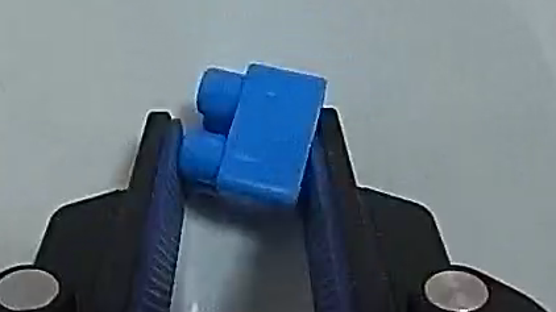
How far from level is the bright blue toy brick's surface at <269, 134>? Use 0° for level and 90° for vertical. 6°
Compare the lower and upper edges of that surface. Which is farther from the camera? the upper edge
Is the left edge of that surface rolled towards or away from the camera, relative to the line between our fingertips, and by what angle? away from the camera by 4°
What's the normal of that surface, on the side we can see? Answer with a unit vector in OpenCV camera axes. (-0.01, -0.36, -0.93)
